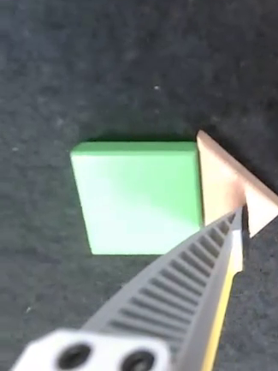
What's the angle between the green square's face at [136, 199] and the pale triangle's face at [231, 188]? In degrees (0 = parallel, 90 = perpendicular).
3°.

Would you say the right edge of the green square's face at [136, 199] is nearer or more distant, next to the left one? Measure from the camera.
Nearer.

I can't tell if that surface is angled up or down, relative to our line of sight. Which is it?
Down.

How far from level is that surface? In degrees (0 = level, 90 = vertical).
1°.

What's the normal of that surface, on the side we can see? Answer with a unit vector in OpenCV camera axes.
x=-0.25, y=0.46, z=-0.85

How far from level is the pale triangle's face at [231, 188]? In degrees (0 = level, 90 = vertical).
3°.

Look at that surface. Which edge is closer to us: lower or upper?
The upper edge.

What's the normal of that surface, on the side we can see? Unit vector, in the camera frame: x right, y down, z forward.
x=-0.25, y=0.50, z=-0.83

